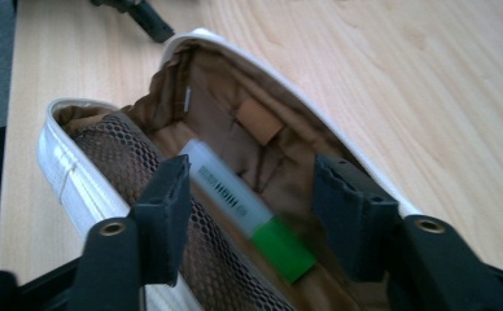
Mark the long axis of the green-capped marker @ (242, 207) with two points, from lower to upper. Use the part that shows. (304, 274) and (186, 145)
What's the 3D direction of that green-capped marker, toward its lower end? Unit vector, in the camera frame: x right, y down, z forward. [0.68, 0.70, -0.19]
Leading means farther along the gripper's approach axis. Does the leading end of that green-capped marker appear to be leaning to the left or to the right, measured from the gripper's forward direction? to the left
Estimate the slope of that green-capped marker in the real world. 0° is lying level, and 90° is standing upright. 2°
